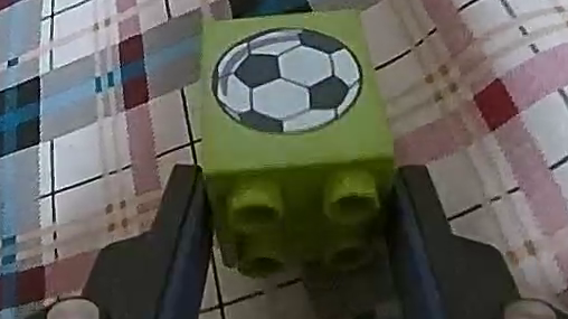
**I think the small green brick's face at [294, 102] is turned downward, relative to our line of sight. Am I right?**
No.

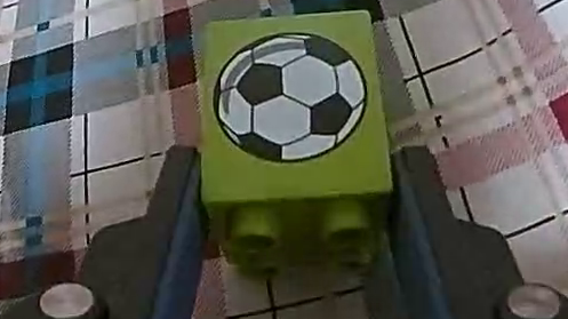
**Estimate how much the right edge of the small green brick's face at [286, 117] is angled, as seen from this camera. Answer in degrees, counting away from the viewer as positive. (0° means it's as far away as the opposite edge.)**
-8

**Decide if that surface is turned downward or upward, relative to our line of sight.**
Upward.

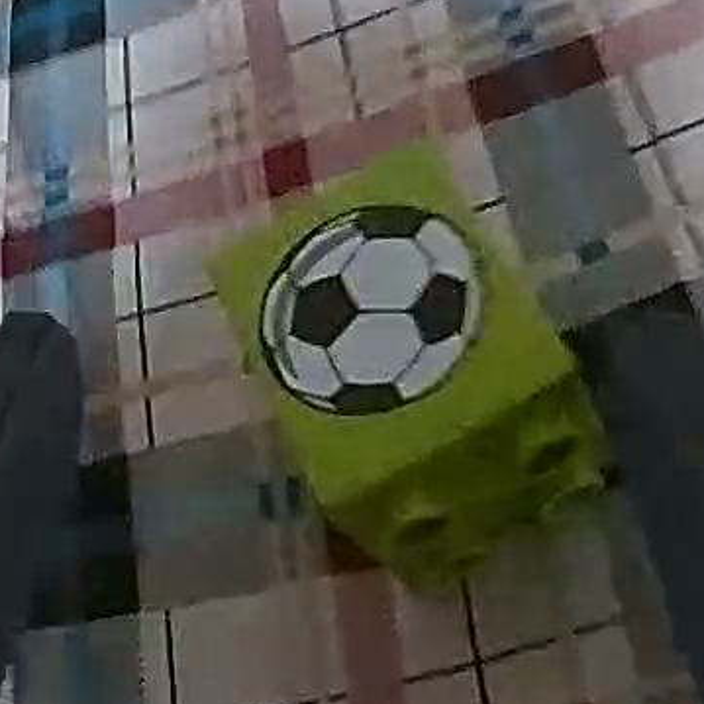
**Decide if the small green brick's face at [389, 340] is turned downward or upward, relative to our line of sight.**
Upward.

